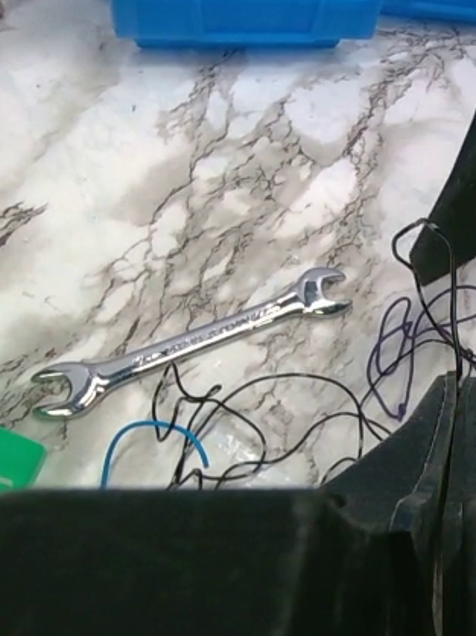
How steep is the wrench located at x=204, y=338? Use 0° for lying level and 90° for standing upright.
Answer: 1°.
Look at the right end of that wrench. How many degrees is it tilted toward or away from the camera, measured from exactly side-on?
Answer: Away from the camera by 12°.
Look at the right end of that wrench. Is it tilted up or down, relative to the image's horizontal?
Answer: Up.
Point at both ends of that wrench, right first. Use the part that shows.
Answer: x=346, y=282 and x=31, y=406
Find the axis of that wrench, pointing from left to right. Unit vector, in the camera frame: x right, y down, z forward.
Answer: [0.89, -0.37, 0.25]
